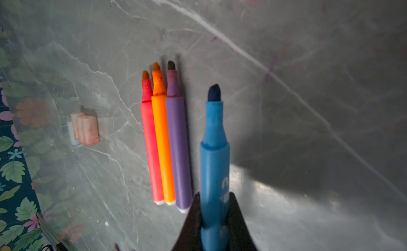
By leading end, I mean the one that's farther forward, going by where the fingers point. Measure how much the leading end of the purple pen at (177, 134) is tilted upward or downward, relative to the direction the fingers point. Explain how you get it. Ends: upper (171, 60); lower (185, 212)
Axis, lower to upper (right, down, forward): x=-0.06, y=-0.98, z=-0.21
Fingers: x=0.05, y=-0.49, z=0.87
Result: Upward by 73°
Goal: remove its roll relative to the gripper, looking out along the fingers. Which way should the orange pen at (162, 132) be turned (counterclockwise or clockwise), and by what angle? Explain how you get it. Ends: upper (155, 62); lower (169, 205)
Axis, lower to upper (right, down, forward): x=-0.06, y=-0.98, z=-0.20
Fingers: x=0.05, y=-0.49, z=0.87
Result: Turn it clockwise by 3°
